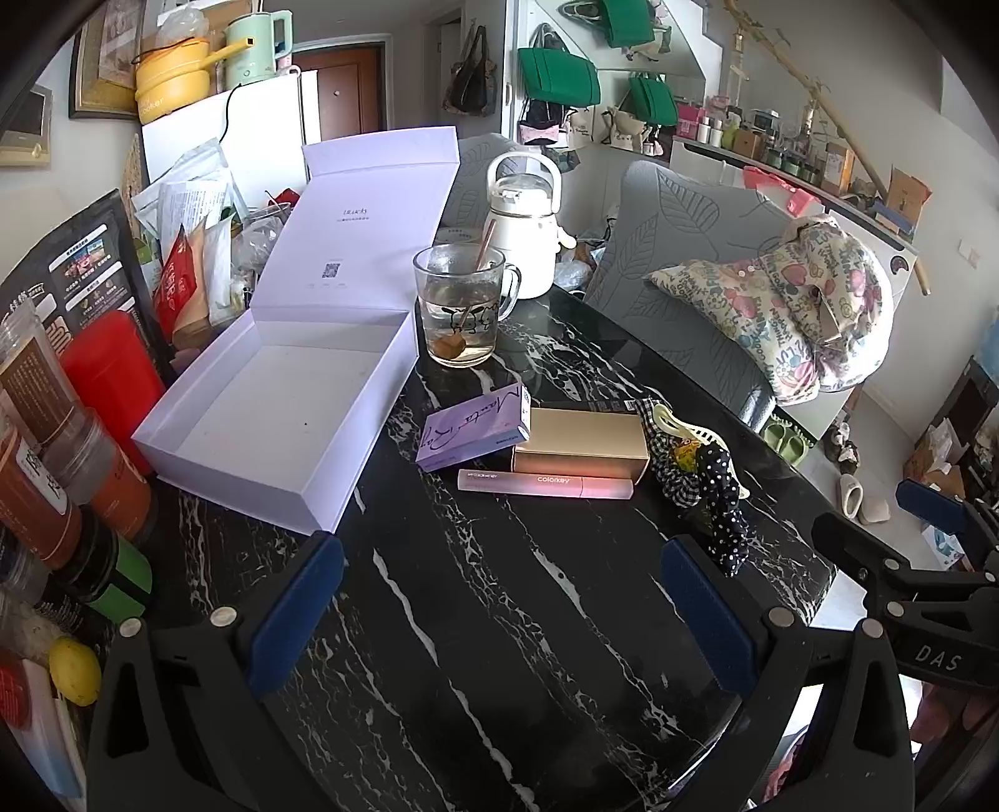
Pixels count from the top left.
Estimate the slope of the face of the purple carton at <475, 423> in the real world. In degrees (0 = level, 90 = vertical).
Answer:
30°
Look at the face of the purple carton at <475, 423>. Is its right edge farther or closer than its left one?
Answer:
closer
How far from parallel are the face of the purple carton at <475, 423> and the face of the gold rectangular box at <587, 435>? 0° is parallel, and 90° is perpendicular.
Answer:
29°
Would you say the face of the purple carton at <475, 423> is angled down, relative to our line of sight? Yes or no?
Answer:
no
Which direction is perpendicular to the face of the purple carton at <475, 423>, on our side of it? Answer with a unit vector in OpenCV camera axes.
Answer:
x=-0.47, y=-0.66, z=-0.59
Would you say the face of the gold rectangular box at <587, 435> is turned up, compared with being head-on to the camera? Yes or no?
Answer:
yes
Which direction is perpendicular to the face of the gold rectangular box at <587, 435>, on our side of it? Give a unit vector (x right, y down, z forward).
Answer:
x=0.01, y=-0.69, z=-0.72
